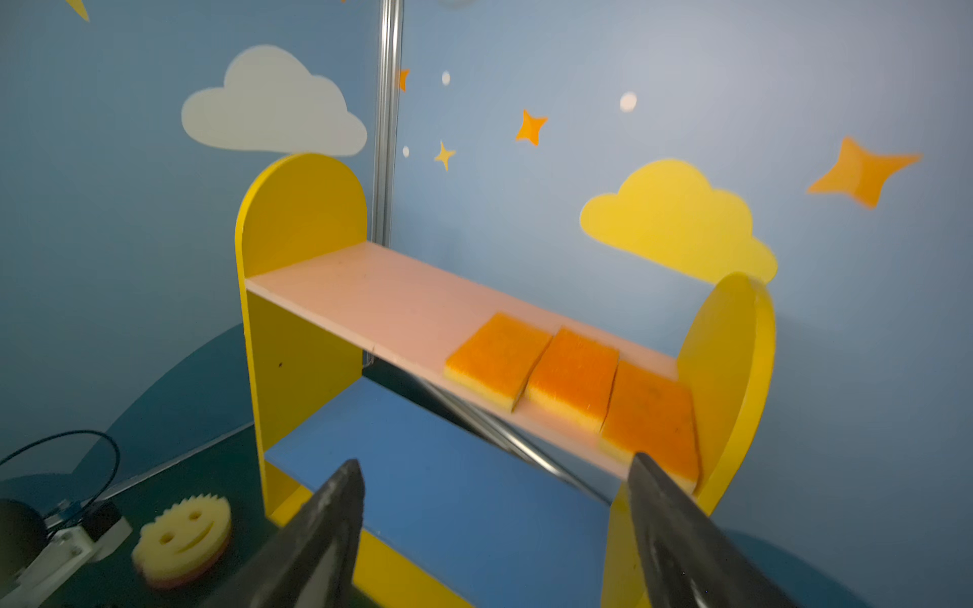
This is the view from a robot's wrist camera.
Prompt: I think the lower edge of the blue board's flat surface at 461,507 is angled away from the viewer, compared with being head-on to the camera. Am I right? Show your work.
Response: Normal (right, down, forward): (0.16, -0.88, -0.45)
Result: No.

